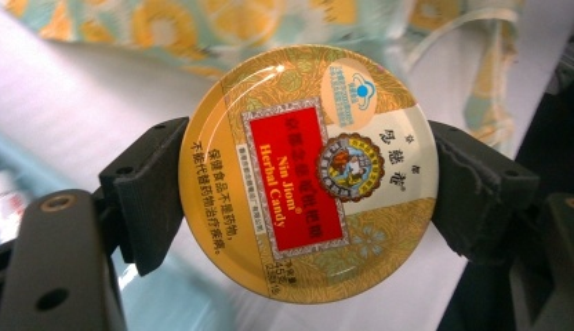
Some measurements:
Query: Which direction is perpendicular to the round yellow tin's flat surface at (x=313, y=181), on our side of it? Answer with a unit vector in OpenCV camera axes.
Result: [0.06, 0.09, -0.99]
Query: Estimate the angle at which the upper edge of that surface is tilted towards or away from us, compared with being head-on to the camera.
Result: 8 deg towards us
